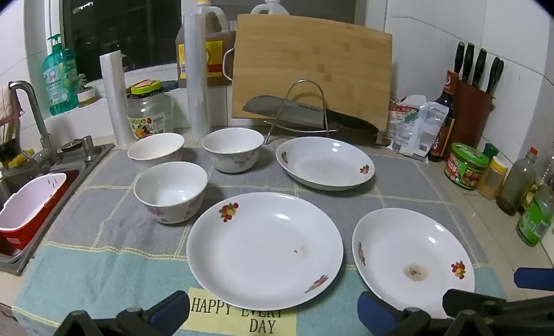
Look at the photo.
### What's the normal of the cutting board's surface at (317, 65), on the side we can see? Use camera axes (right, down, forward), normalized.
x=0.02, y=0.22, z=-0.97

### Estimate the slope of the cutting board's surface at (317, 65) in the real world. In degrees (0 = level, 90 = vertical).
72 degrees

